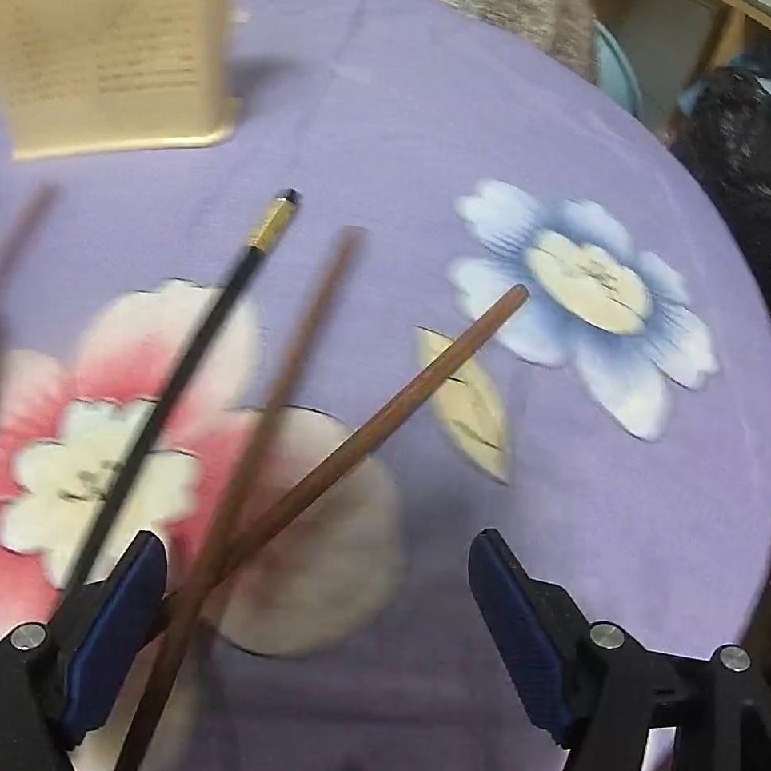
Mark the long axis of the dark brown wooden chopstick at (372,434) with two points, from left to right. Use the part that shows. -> (213,574) and (525,289)
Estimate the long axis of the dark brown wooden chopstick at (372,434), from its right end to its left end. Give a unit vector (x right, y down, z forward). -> [-0.65, 0.57, -0.50]
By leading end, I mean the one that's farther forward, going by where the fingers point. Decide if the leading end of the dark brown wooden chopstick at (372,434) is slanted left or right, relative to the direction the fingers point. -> Right.
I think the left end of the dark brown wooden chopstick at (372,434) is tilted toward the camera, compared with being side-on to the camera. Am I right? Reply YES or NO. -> YES
